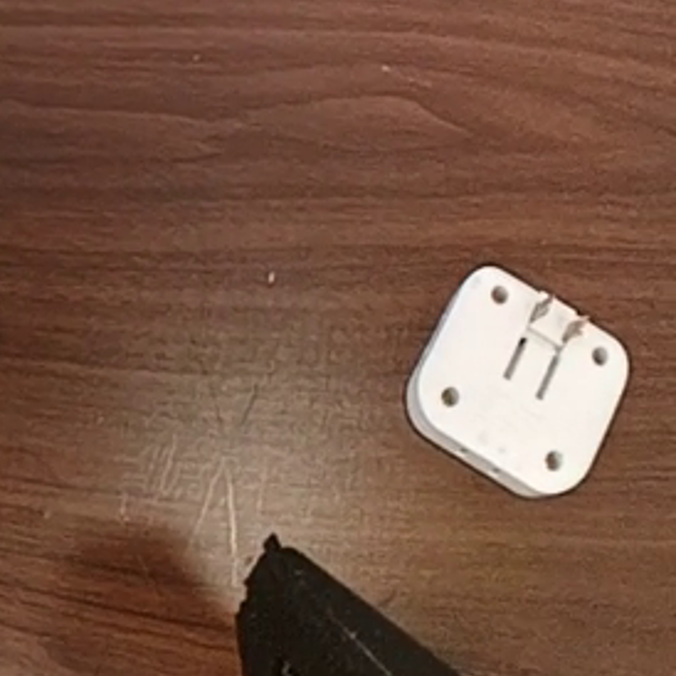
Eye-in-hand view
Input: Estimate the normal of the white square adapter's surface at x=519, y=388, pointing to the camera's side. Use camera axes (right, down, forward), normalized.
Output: [0.15, -0.25, -0.96]
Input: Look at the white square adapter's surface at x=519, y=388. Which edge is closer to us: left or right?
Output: Left
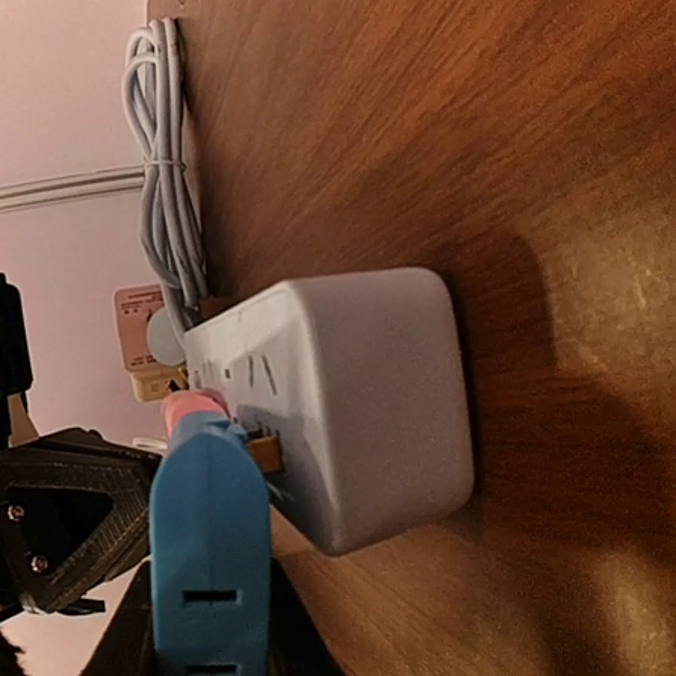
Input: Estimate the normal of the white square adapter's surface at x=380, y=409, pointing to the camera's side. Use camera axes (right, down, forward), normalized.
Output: [0.39, -0.03, -0.92]
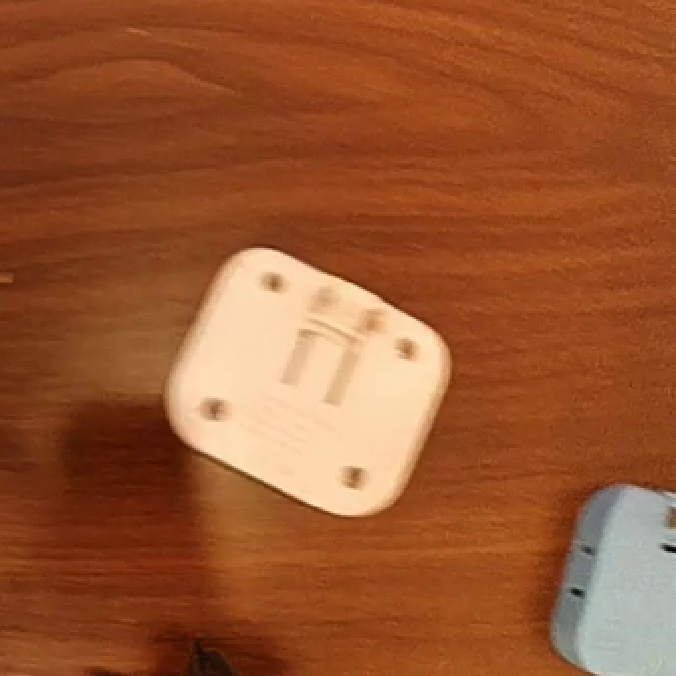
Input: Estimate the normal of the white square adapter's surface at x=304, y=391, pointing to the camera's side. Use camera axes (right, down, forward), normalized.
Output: [0.26, -0.16, -0.95]
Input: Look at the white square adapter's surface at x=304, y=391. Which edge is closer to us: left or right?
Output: Left
